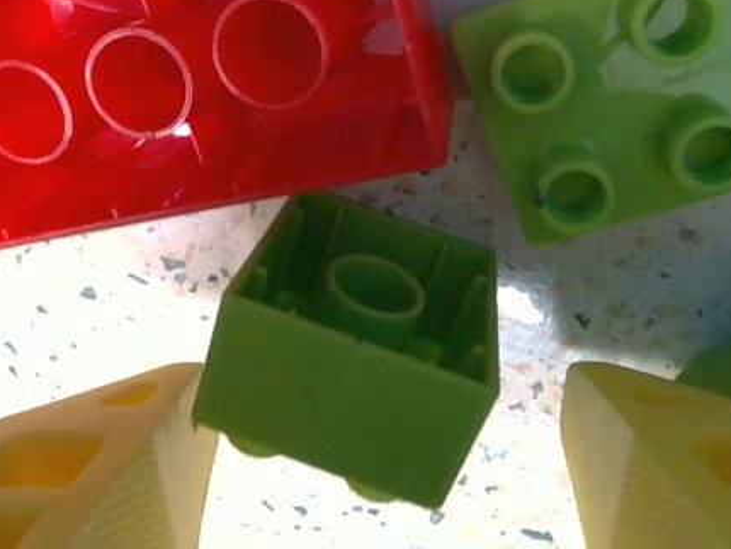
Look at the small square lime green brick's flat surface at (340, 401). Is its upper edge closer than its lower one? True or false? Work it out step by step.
Normal (right, down, forward): (-0.14, 0.42, -0.90)
Result: true
